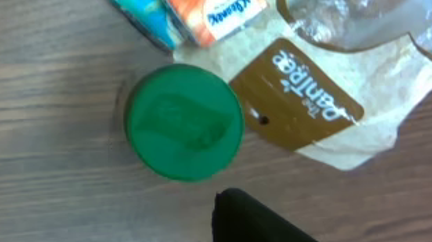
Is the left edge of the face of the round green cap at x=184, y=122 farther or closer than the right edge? closer
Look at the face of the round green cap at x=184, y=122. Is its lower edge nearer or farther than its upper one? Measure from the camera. farther
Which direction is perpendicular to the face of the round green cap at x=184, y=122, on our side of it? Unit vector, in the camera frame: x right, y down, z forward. x=0.28, y=0.17, z=-0.95
